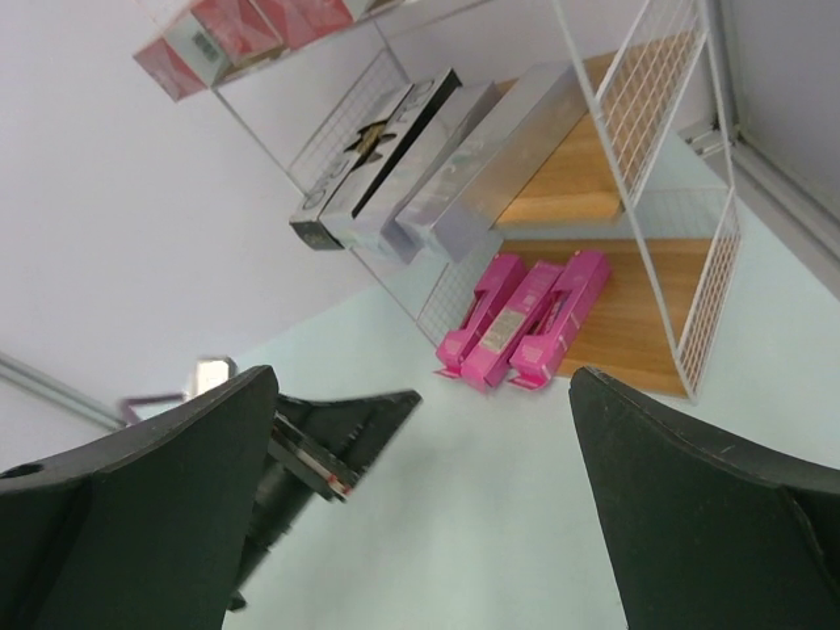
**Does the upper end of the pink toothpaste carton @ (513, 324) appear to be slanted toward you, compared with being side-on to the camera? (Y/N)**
N

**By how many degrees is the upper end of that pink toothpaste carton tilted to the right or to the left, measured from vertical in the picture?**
right by 34°

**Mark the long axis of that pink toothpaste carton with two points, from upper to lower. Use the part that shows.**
(555, 262) and (471, 385)

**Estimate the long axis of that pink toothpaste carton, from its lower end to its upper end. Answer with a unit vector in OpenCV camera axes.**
[0.58, -0.79, 0.19]

